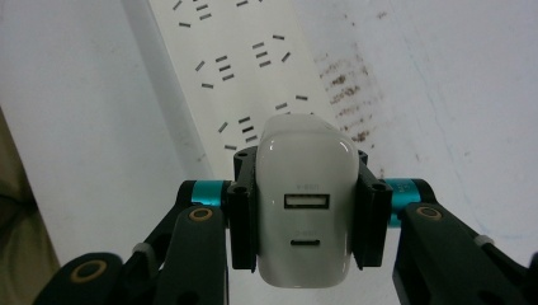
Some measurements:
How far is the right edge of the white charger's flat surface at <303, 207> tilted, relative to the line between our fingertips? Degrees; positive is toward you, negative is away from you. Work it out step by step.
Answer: Normal (right, down, forward): x=0.01, y=0.21, z=-0.98
Line between the fingertips: x=1.00, y=0.01, z=0.01
Result: 0
